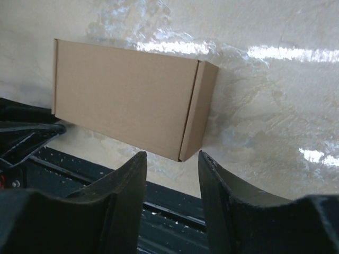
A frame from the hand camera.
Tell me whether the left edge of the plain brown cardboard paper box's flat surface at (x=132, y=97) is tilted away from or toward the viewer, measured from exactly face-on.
away from the viewer
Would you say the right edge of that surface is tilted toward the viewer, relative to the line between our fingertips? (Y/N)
Y
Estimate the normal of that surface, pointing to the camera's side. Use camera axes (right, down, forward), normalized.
(-0.45, 0.15, -0.88)
